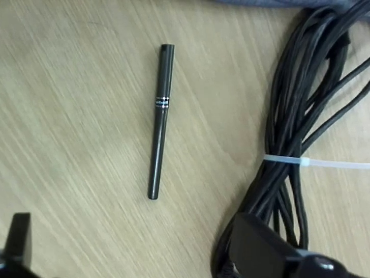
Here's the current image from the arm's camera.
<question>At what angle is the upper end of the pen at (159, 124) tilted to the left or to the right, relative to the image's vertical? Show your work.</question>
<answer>Ends: upper (167, 44); lower (152, 199)
Result: 6 degrees right</answer>
